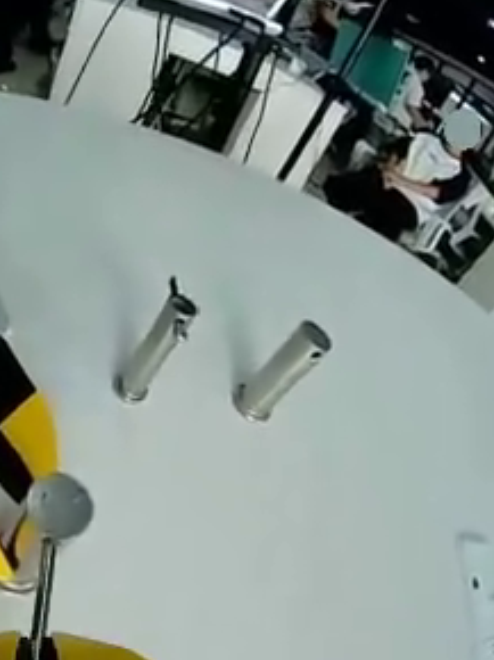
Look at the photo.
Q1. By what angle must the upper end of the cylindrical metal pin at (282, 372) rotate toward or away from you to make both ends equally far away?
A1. turn it away from me by 34 degrees

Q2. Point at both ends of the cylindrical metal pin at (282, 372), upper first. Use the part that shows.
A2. (322, 330) and (241, 413)

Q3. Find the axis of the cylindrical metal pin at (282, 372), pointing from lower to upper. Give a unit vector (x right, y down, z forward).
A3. x=0.54, y=-0.64, z=-0.54

